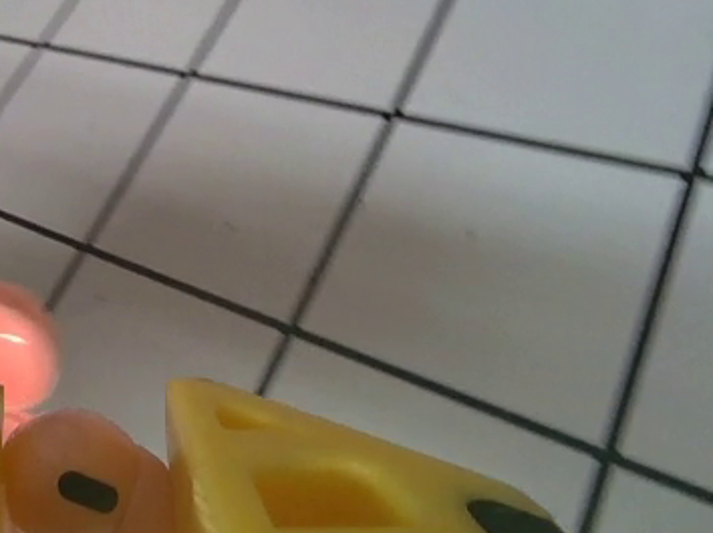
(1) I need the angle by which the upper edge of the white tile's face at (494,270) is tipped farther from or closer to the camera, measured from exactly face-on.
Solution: 26 degrees farther
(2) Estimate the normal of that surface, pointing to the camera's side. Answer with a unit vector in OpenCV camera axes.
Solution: [-0.16, -0.45, -0.88]
